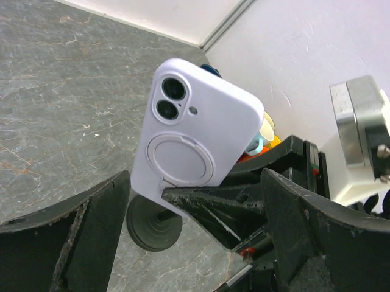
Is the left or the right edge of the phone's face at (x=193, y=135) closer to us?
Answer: Right.
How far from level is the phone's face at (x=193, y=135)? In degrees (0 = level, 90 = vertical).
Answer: 89 deg.
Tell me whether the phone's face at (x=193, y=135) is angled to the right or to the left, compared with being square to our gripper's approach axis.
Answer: Left.
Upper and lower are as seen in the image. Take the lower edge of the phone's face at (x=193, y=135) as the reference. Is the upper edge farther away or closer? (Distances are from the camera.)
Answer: Closer.
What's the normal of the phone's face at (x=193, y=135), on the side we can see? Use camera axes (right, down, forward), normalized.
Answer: (-0.33, 0.61, -0.72)
